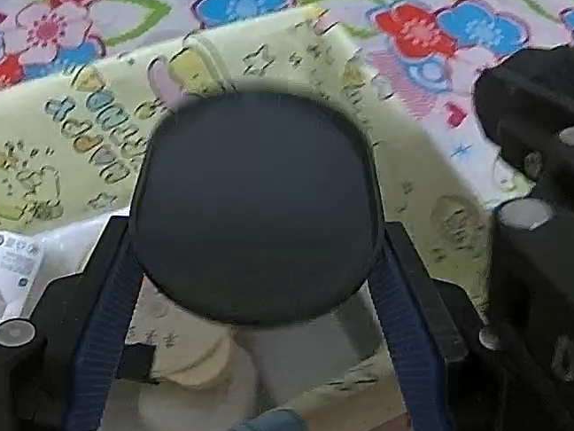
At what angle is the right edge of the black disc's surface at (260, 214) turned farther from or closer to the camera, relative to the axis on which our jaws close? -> 1 degree closer to the camera
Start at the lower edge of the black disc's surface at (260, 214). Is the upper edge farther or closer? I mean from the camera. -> Farther
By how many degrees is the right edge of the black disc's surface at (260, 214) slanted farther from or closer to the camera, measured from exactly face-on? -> 1 degree farther from the camera
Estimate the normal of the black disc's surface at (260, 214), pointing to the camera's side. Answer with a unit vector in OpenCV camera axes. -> (0.06, -0.51, -0.86)
